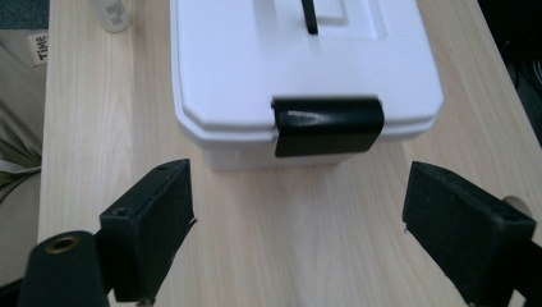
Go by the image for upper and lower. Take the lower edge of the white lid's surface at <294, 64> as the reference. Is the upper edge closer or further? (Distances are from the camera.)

further

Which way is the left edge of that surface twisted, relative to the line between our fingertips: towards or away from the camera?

towards the camera

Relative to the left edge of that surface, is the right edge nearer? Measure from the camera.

no

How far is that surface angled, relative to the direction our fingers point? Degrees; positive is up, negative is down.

35

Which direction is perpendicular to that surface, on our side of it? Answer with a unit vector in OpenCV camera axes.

(0.19, -0.28, -0.94)

